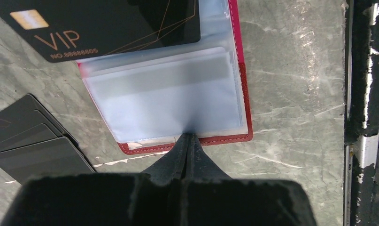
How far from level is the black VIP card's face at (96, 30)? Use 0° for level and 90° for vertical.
31°
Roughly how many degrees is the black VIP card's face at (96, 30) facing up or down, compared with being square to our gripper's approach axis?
8° down
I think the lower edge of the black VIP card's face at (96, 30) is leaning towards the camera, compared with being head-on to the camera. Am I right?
no
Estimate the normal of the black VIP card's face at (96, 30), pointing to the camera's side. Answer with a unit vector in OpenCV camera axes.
[0.07, 0.85, -0.52]
